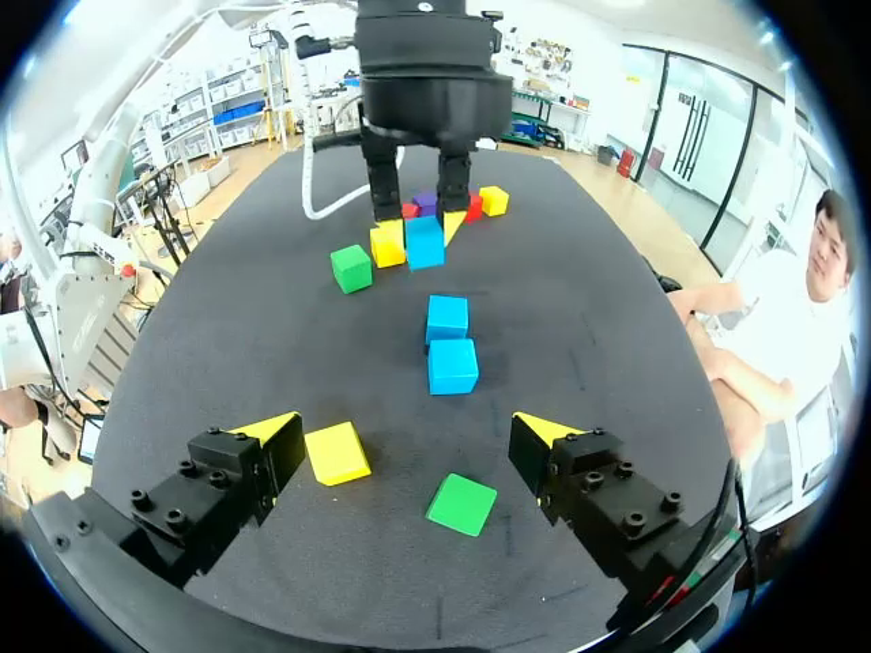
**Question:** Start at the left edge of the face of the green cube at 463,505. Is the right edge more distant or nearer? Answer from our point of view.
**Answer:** more distant

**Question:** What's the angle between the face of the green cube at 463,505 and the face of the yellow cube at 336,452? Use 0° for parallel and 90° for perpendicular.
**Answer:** 1 degree

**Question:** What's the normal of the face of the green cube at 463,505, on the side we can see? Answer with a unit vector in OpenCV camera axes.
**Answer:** x=0.08, y=-0.61, z=-0.79

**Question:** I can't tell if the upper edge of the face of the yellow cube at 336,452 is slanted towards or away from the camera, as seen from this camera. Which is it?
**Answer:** away

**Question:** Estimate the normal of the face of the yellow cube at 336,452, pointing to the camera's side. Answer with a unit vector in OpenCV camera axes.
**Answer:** x=0.10, y=-0.61, z=-0.79

